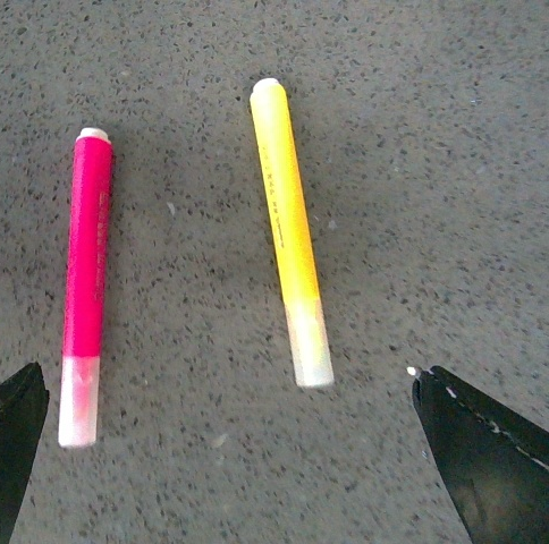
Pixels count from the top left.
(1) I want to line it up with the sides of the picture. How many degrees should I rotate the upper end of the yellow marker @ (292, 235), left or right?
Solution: turn it right by 9°
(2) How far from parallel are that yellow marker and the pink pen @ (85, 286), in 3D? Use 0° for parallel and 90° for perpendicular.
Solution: 10°
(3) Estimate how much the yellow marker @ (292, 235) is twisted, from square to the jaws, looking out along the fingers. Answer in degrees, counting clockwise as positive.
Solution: -11
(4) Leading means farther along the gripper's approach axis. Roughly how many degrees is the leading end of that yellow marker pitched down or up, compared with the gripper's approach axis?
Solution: up by 56°
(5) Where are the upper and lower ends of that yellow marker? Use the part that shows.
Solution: (265, 79) and (317, 386)
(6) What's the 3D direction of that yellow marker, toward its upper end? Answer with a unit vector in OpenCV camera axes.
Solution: [-0.16, -0.99, 0.06]
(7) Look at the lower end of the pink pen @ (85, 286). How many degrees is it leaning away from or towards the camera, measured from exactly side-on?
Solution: towards the camera by 4°
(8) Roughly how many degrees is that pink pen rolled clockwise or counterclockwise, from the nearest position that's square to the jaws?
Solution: clockwise by 1°
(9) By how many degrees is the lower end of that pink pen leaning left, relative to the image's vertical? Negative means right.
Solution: 3
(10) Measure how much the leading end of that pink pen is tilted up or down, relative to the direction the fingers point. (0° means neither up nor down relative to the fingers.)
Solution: up by 55°
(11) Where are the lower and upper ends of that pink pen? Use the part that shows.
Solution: (77, 446) and (94, 128)
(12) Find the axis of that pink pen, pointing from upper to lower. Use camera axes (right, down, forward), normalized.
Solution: [-0.01, 0.99, -0.11]
